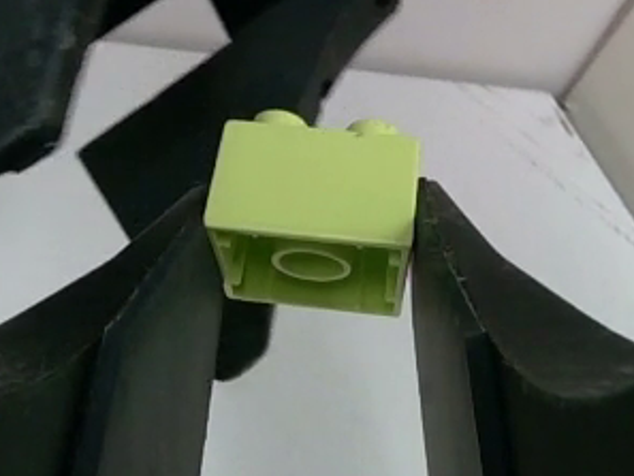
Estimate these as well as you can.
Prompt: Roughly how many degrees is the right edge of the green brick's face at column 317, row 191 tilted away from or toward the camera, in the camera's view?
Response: 1 deg toward

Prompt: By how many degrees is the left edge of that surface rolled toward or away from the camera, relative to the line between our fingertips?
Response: 2 deg toward

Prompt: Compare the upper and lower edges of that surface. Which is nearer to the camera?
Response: lower

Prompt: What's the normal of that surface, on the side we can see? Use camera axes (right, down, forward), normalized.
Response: (-0.01, -0.42, -0.91)

